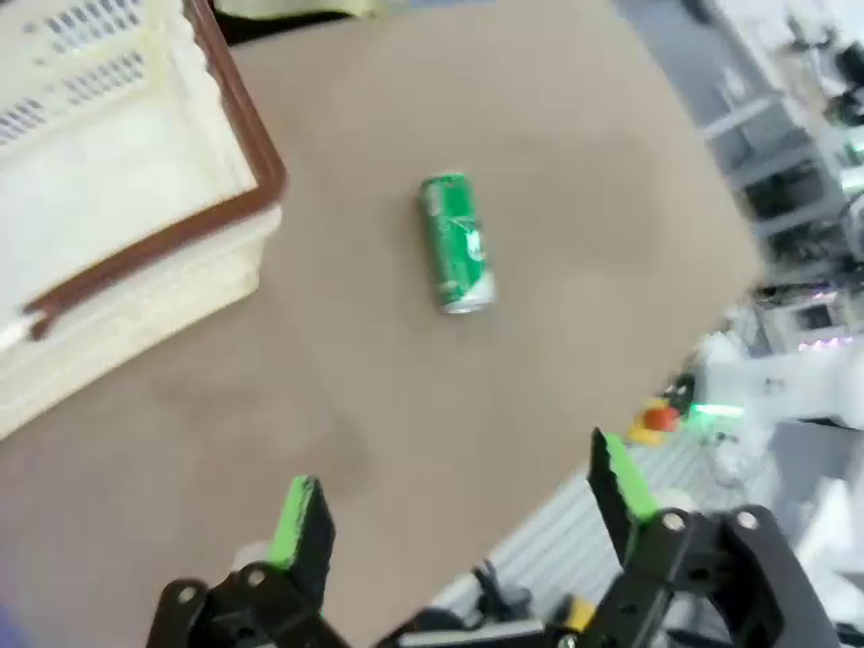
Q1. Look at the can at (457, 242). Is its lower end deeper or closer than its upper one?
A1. closer

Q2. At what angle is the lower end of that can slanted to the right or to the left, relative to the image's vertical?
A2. 10° to the right

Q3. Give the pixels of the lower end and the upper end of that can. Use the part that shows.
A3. (469, 312) and (444, 173)

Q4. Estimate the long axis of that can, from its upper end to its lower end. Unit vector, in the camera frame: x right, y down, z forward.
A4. (0.16, 0.98, -0.11)

